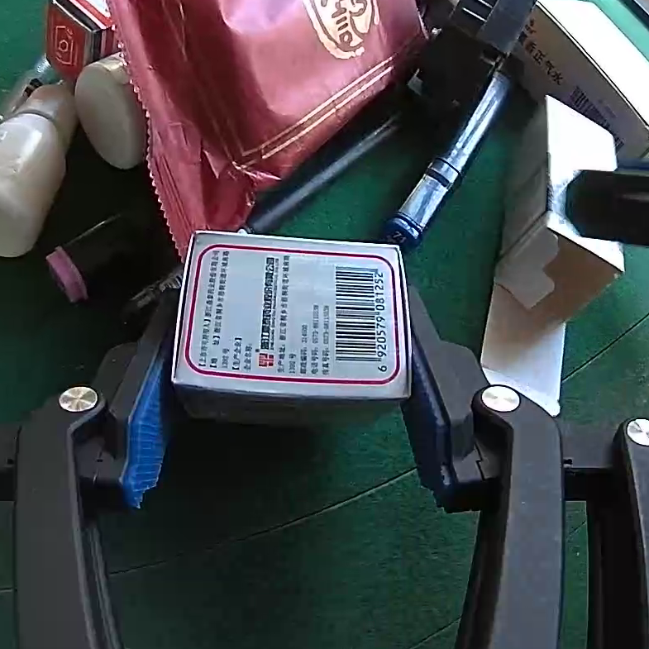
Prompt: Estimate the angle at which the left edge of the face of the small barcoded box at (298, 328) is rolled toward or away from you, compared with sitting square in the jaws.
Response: 3° toward

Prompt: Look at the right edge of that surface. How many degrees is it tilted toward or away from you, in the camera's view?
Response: 6° away

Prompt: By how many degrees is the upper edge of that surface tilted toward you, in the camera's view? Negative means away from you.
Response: -18

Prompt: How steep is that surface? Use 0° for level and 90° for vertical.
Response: 10°

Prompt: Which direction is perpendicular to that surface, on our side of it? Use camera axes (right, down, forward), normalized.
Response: [0.14, -0.32, -0.94]

